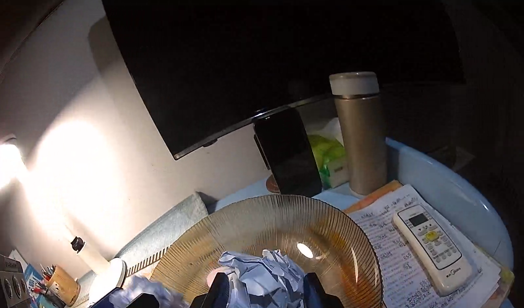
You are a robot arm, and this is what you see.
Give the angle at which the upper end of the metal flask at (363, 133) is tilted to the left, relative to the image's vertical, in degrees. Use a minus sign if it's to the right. 7
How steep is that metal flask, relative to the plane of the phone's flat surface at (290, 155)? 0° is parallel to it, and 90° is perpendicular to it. 9°
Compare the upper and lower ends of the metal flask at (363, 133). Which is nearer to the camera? Upper
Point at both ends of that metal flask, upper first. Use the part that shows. (351, 72) and (367, 195)
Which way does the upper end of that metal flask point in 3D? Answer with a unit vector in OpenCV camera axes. x=-0.34, y=-0.86, z=-0.37
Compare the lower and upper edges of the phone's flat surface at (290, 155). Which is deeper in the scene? Lower
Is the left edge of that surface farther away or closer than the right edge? Closer
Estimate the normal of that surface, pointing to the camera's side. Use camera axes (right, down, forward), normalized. x=0.18, y=0.17, z=-0.97
